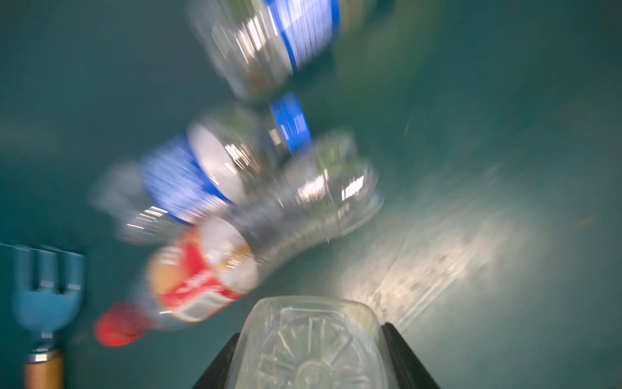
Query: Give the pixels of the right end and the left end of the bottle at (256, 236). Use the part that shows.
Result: (366, 158) and (102, 346)
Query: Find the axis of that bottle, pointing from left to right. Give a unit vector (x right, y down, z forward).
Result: x=0.84, y=-0.55, z=-0.01
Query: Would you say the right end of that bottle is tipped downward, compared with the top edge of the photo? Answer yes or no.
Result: no
